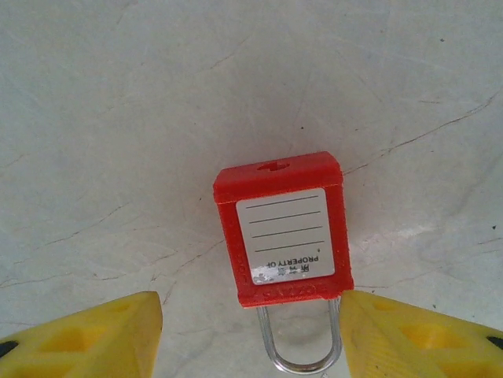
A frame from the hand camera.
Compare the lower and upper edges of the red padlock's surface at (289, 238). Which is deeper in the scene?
lower
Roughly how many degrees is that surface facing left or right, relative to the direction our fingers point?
4 degrees left
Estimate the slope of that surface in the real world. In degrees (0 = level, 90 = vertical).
0 degrees
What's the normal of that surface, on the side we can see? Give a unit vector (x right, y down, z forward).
[-0.05, 0.31, -0.95]
